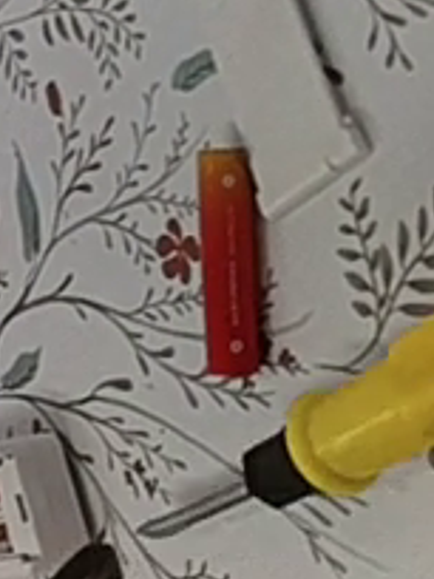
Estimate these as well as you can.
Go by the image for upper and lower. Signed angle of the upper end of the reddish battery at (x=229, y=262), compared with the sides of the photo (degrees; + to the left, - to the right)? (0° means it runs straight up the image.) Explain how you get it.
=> Ends: upper (x=224, y=148); lower (x=236, y=376)
Result: 3
